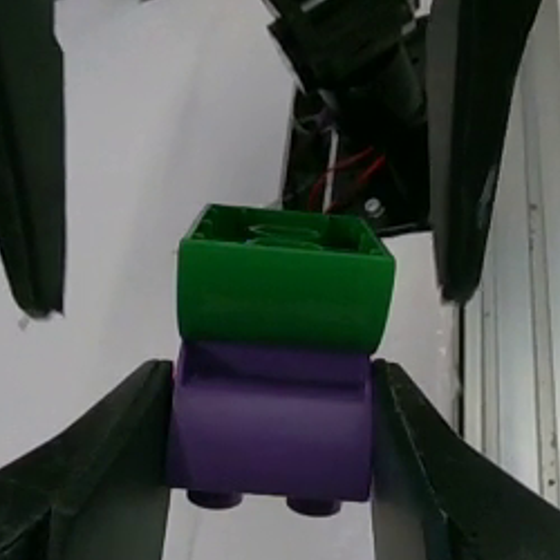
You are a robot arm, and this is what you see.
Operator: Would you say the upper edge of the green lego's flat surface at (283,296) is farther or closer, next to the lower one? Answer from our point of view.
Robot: Closer
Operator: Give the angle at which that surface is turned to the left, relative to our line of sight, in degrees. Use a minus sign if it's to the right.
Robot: 3
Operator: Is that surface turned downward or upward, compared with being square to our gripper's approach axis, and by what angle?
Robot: 23 degrees upward
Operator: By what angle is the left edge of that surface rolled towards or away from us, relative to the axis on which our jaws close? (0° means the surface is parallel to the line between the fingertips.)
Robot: 1 degree away from us
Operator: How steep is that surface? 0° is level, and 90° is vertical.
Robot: 67 degrees
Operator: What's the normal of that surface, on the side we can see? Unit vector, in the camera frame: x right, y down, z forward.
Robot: x=-0.05, y=0.47, z=-0.88
